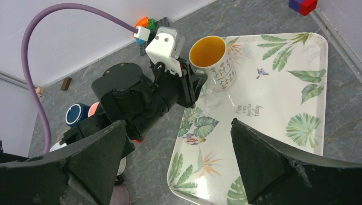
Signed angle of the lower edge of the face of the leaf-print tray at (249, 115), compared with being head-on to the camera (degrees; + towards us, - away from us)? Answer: 18
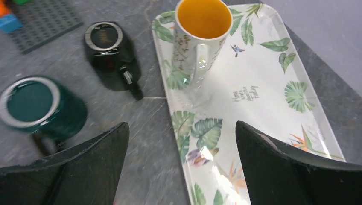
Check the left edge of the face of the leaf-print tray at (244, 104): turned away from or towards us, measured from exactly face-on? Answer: Towards
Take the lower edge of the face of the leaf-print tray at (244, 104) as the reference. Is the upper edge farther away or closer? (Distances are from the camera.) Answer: Farther away
